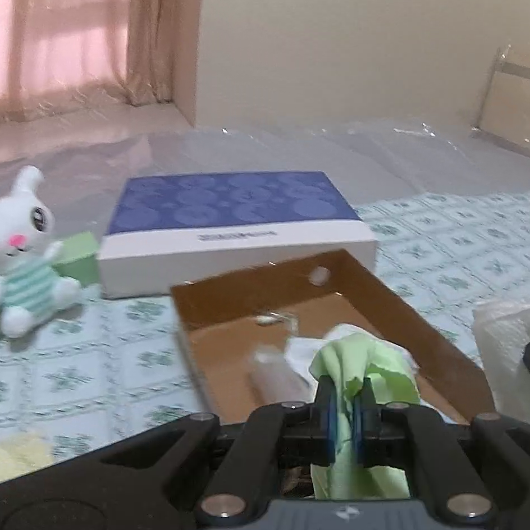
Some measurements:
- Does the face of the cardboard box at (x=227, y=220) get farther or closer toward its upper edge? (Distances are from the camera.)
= Farther
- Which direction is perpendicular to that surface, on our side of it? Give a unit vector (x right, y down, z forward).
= x=0.01, y=-0.85, z=-0.53
